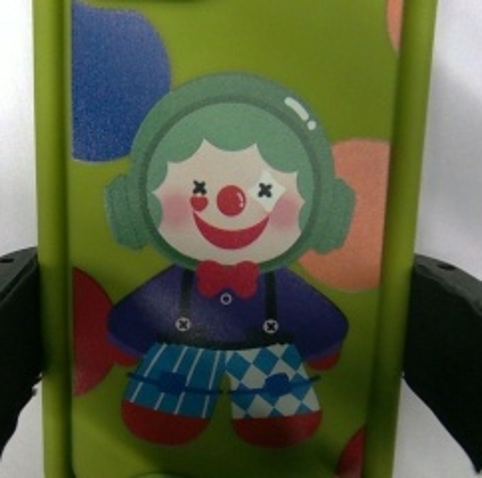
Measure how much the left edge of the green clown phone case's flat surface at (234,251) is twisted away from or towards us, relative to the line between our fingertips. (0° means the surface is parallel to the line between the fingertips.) Away from us by 1°
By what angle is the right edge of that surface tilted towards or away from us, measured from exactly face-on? Away from us by 7°
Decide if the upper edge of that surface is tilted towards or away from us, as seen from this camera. Towards us
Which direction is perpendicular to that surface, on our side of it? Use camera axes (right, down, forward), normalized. [0.14, 0.14, -0.98]
